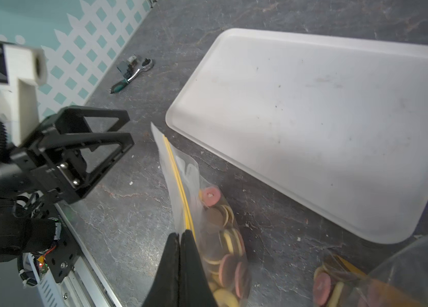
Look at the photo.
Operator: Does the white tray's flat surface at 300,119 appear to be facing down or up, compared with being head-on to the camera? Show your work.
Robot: Normal (right, down, forward): x=-0.22, y=-0.37, z=-0.90
Result: Up.
